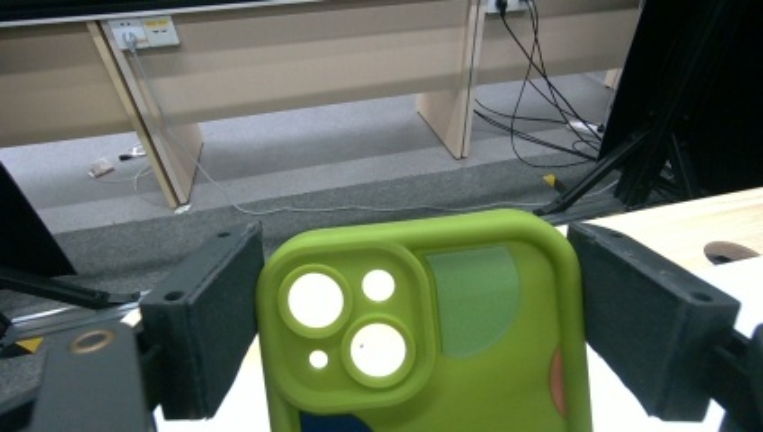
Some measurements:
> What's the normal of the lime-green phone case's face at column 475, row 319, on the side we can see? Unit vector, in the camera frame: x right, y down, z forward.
(0.03, 0.06, -1.00)
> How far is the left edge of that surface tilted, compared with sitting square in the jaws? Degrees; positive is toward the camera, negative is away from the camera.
2
